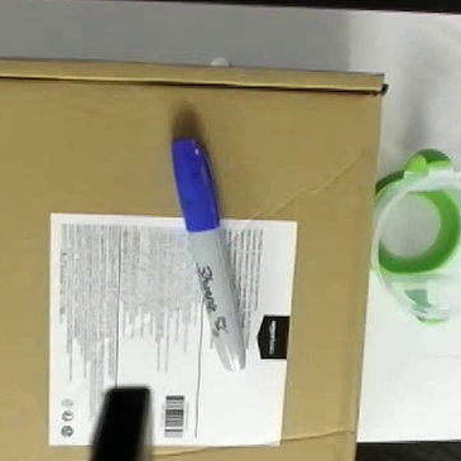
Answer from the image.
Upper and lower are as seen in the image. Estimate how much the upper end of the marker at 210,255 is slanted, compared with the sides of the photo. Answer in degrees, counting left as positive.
12

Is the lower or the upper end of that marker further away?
lower

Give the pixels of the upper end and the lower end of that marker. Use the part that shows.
184,137 and 235,370

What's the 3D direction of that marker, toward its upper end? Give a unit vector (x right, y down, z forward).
x=-0.19, y=-0.94, z=-0.29

